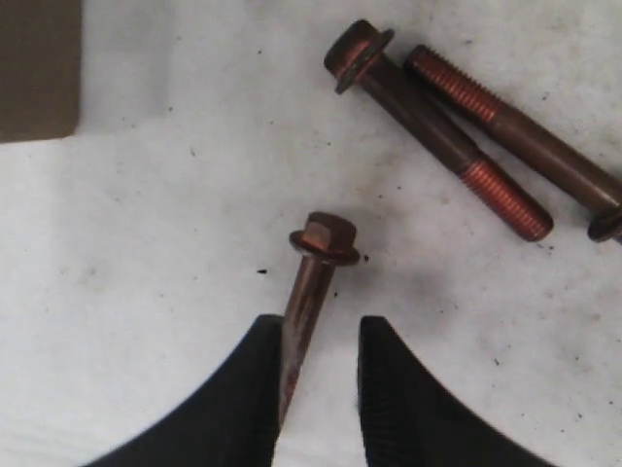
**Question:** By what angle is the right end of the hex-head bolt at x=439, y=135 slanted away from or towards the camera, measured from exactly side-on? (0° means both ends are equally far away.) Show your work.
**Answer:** Ends: right x=544, y=236; left x=339, y=37
Axis, left to right (right, down, forward): x=0.72, y=0.69, z=0.06
Result: 6 degrees away from the camera.

